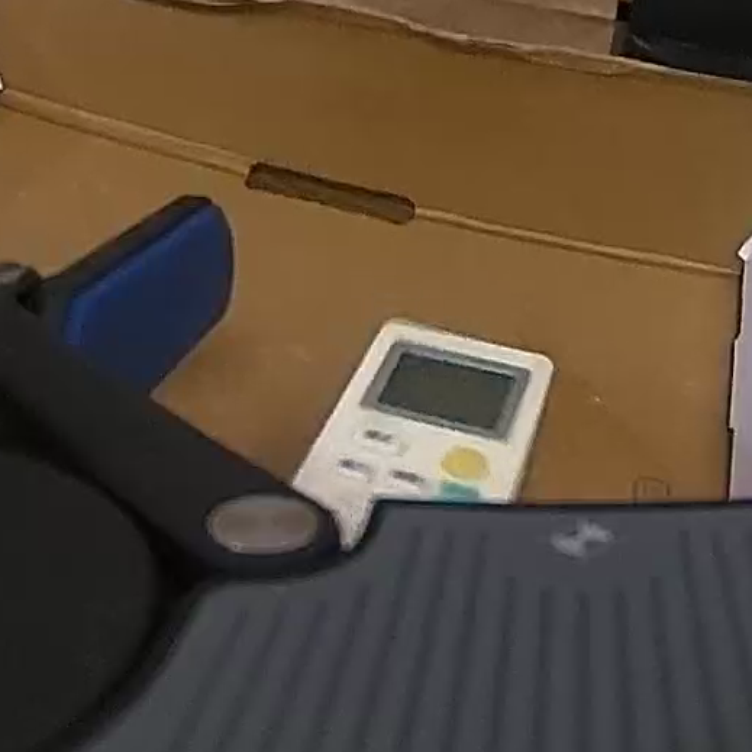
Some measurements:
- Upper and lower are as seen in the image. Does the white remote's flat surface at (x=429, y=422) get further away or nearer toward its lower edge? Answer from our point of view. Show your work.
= Normal (right, down, forward): x=0.05, y=-0.76, z=-0.65
Result: nearer
